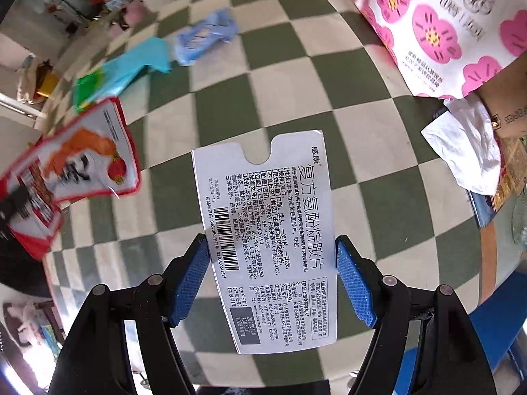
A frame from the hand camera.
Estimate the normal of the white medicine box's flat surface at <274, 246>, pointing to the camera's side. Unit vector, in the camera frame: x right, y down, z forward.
x=-0.04, y=0.08, z=-1.00

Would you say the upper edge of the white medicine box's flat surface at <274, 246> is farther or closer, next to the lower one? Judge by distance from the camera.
Closer.

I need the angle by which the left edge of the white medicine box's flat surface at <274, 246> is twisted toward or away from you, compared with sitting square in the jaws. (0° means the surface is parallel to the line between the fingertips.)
0°.

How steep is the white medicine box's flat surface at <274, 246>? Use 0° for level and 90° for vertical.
12°.

